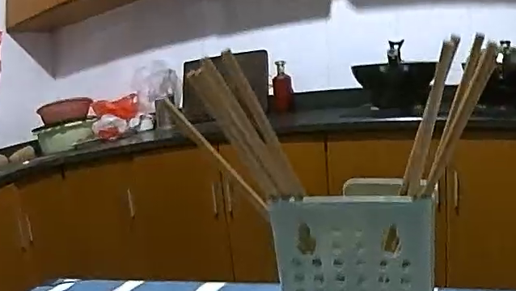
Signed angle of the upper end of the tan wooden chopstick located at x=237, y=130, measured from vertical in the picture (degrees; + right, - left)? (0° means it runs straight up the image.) -29
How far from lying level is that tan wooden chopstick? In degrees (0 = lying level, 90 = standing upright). 65 degrees.
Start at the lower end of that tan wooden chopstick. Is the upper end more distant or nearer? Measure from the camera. Nearer.
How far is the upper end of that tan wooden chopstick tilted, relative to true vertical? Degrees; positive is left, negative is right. 24
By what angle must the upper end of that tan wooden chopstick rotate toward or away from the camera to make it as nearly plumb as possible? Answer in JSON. {"turn": "away", "degrees": 9}
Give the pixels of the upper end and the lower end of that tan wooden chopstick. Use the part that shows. x=199, y=62 and x=275, y=199
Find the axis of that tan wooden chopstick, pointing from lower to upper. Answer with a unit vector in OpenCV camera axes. (-0.47, -0.85, -0.25)
